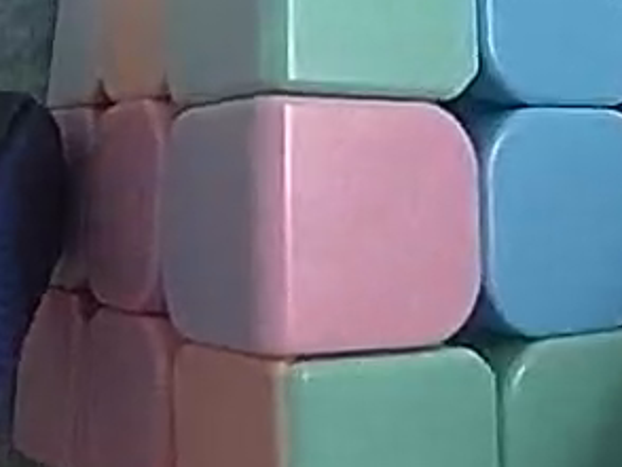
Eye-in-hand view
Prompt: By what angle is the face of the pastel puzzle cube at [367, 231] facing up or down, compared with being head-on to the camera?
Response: down by 1°

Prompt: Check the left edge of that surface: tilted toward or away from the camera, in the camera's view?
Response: toward the camera

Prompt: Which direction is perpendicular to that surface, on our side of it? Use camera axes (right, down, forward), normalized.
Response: (0.47, 0.02, -0.88)

